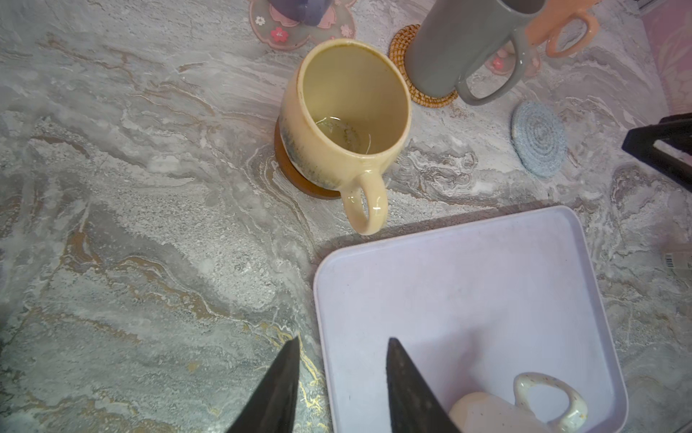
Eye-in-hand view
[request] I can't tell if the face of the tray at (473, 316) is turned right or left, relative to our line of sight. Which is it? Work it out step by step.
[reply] Normal (right, down, forward): [0.29, -0.14, -0.95]
Result: Right
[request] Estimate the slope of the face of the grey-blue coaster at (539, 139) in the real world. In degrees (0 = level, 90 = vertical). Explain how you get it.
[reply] Normal (right, down, forward): [0.29, -0.14, -0.95]
Up: [0.29, -0.15, -0.94]
Result: 1°
